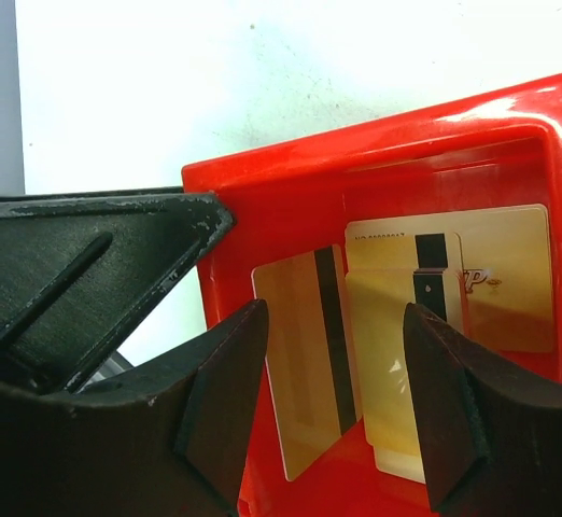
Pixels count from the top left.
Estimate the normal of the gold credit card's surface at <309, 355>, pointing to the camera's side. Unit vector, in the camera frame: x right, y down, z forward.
(0.69, -0.01, -0.73)

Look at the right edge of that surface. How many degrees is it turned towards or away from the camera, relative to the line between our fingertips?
Away by 51 deg.

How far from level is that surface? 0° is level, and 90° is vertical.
87 deg.

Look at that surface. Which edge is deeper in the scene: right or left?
Right.

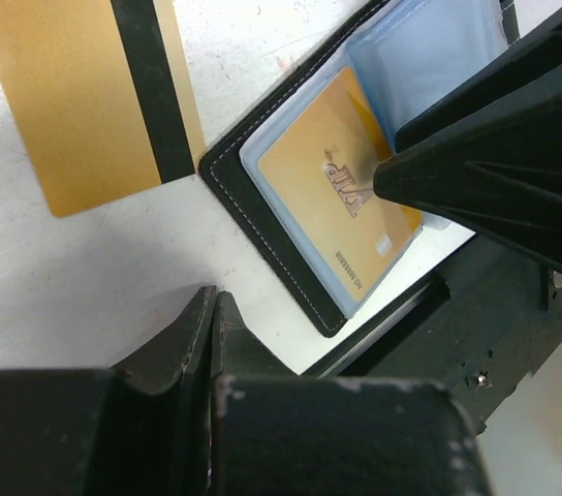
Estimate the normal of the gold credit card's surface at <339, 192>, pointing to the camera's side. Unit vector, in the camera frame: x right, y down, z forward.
(0.57, 0.21, -0.79)

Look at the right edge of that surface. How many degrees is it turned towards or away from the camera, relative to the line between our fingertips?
Away by 29 deg.

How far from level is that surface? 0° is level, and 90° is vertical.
2 deg.

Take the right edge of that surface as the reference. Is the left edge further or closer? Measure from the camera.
Closer.

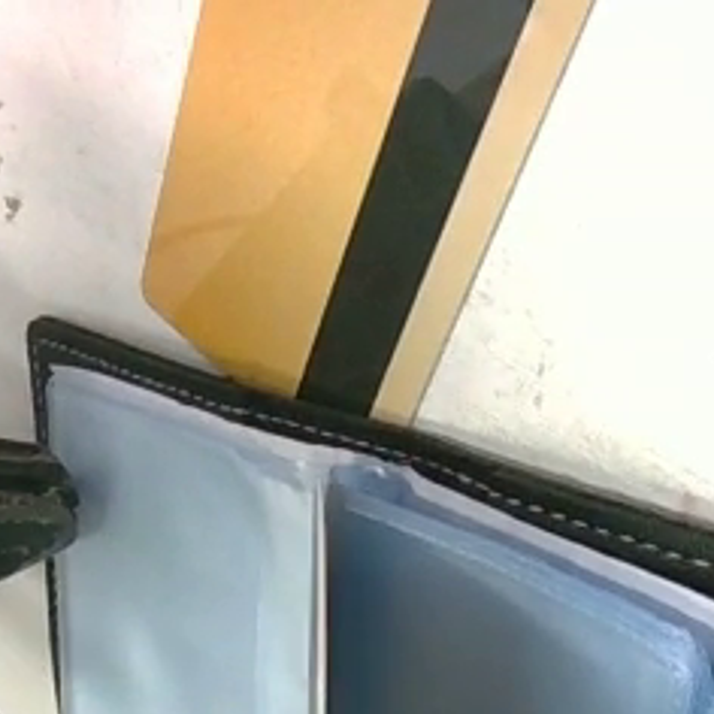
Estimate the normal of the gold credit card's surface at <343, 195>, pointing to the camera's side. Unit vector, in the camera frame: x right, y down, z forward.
(-0.68, 0.15, -0.72)

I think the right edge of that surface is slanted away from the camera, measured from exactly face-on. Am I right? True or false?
False.

